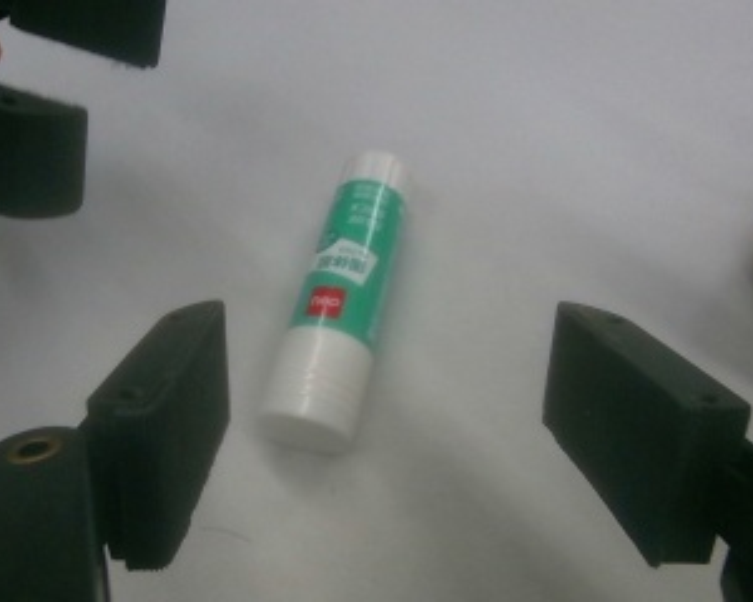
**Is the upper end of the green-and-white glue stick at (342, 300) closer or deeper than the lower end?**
deeper

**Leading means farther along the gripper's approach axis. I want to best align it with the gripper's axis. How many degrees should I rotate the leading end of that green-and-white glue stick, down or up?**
turn it 39 degrees down

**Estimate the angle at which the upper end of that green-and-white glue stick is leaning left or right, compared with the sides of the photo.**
15 degrees right

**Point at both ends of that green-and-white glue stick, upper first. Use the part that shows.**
(381, 152) and (302, 448)

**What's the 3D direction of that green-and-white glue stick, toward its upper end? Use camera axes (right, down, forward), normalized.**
(0.19, -0.82, 0.54)

